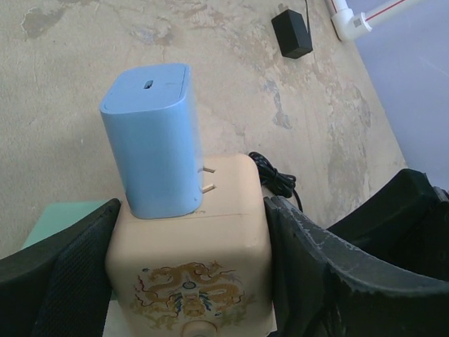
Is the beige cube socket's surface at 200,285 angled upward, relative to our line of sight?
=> Nope.
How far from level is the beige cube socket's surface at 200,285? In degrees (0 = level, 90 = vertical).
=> 61 degrees.
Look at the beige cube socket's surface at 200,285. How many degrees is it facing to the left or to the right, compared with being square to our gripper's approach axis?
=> 0 degrees.
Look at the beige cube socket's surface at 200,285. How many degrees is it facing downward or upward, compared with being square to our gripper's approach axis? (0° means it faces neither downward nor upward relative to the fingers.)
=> Up by 24 degrees.
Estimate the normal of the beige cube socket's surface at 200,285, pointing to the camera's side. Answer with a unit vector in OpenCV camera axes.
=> x=0.02, y=0.47, z=-0.88
